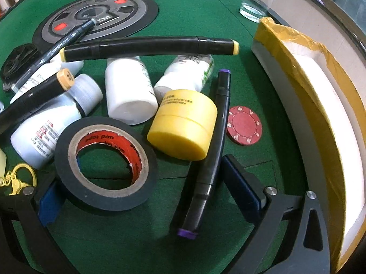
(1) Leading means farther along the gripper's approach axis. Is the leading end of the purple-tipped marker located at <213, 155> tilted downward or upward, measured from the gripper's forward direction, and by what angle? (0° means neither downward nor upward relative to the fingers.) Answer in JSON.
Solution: {"direction": "up", "degrees": 44}
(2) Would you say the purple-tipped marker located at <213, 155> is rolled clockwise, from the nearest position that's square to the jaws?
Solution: Yes.
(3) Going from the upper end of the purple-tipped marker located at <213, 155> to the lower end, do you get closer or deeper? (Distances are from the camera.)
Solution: Closer.
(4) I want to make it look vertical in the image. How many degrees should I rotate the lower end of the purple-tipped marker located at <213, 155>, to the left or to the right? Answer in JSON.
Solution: {"turn": "right", "degrees": 14}
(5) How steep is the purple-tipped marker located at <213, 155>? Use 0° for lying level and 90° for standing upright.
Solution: 2°.
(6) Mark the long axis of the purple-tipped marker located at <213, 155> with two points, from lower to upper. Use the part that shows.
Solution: <185, 238> and <227, 69>
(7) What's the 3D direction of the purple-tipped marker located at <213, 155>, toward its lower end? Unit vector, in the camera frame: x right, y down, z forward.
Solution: (-0.28, 0.88, -0.39)
